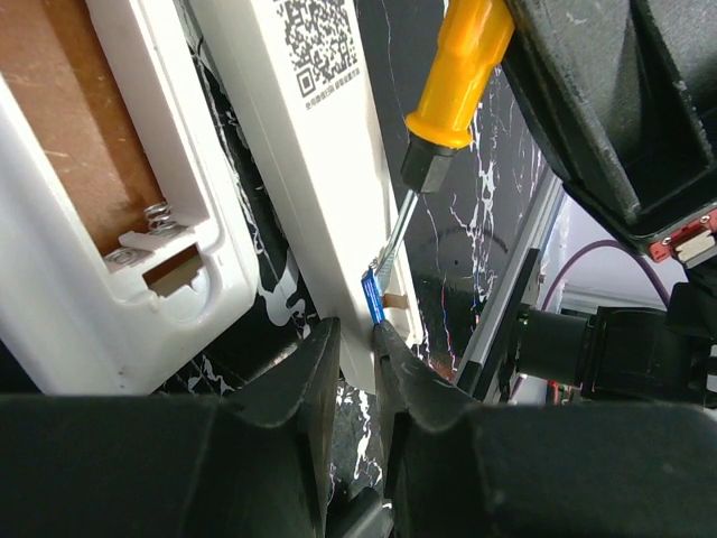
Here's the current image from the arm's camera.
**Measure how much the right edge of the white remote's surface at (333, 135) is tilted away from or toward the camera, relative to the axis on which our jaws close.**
56° away

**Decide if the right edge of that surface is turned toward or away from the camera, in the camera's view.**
away

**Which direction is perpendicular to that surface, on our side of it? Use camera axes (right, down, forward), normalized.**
x=0.83, y=0.18, z=-0.53

